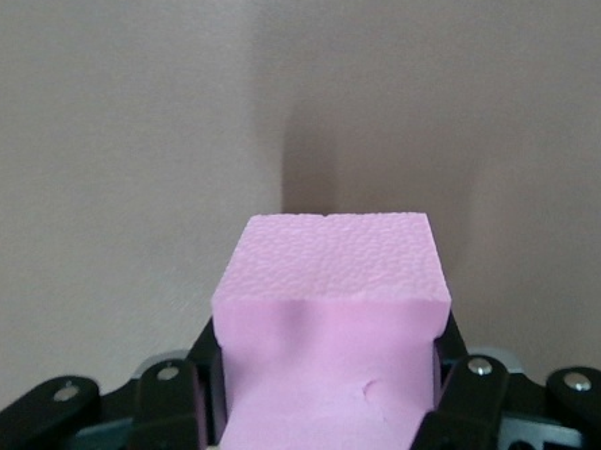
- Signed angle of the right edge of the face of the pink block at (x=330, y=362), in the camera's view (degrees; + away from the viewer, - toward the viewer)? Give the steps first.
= Normal (right, down, forward): x=-0.08, y=0.30, z=-0.95
Result: -2
